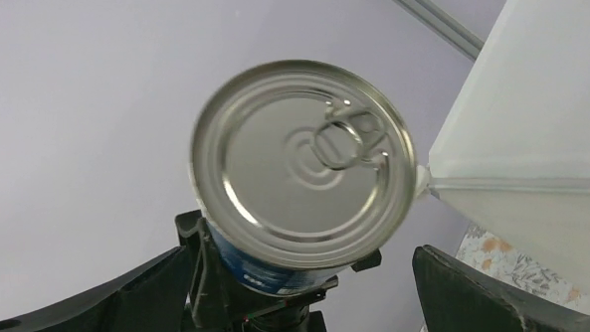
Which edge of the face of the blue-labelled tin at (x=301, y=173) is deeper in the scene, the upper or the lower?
Upper
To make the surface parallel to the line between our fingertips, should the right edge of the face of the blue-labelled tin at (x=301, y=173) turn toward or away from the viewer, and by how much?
Turn it 7° toward the viewer
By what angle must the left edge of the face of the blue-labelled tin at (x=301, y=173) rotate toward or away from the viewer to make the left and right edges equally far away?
Turn it 6° away from the viewer
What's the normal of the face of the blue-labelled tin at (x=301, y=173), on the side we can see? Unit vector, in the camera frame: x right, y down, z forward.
(0.08, -0.40, -0.91)
